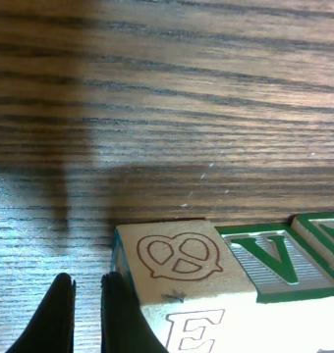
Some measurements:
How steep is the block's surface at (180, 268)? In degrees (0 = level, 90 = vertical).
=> 87°
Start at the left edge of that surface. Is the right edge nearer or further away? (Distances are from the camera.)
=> further away
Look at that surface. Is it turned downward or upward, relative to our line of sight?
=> up
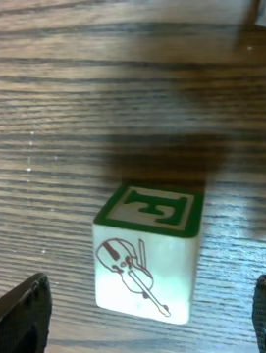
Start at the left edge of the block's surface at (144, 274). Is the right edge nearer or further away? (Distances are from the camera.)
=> nearer
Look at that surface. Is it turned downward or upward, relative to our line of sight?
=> down
